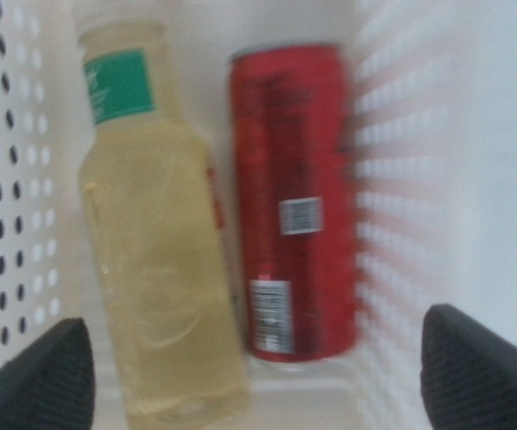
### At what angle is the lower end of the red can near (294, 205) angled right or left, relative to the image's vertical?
right by 3 deg

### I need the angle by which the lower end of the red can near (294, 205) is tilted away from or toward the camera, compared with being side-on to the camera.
away by 6 deg

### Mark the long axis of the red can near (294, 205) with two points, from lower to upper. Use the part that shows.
(301, 362) and (287, 46)

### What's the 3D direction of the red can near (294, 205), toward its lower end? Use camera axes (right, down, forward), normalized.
[0.05, 0.99, 0.11]

